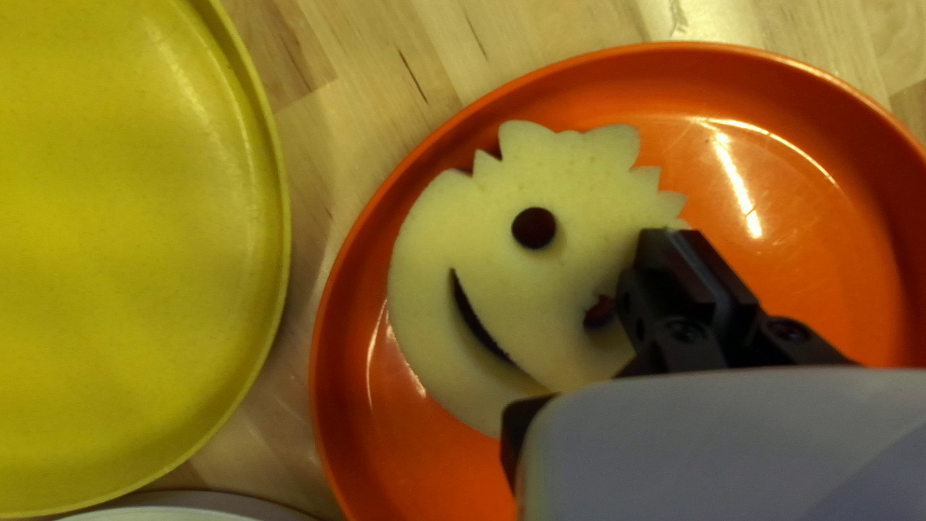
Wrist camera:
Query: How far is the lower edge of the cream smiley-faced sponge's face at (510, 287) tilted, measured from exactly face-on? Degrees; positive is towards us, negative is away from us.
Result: -8
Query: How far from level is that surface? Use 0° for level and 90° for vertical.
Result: 11 degrees
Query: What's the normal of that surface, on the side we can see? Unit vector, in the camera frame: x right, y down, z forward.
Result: (-0.11, 0.08, -0.99)
